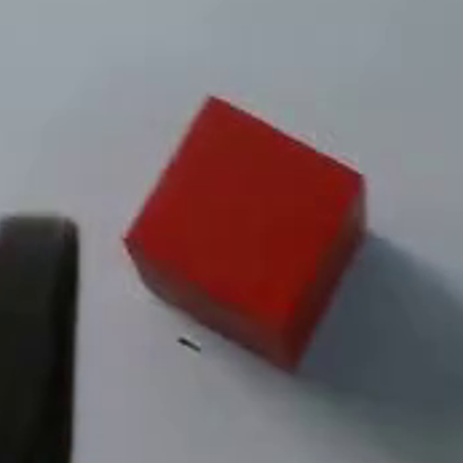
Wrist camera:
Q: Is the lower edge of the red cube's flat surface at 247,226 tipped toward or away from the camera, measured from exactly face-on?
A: Toward the camera
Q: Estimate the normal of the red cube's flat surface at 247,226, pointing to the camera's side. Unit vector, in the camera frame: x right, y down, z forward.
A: (-0.10, -0.31, -0.94)
